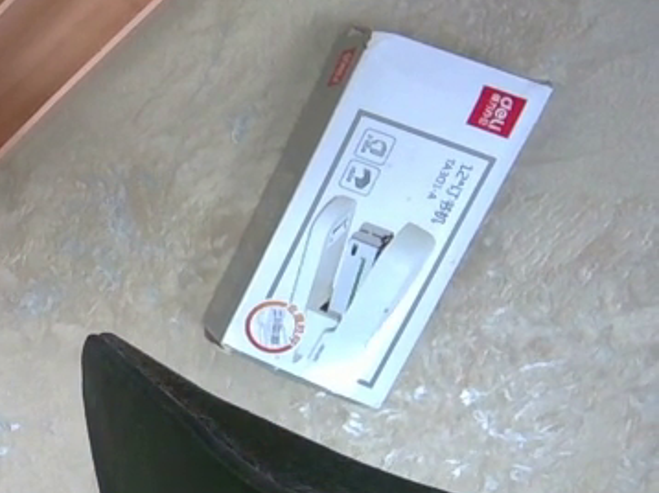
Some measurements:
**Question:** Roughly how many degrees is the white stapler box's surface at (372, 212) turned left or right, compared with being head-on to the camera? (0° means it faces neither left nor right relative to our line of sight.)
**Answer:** 16 degrees right

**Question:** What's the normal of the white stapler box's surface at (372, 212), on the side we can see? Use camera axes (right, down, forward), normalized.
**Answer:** x=0.24, y=0.07, z=-0.97

